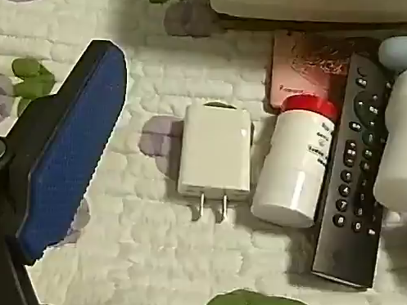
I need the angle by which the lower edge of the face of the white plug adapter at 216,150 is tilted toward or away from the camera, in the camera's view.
21 degrees toward
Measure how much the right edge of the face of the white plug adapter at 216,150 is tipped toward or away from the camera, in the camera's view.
3 degrees away
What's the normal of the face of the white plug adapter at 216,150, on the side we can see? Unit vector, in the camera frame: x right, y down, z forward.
(0.03, -0.36, -0.93)
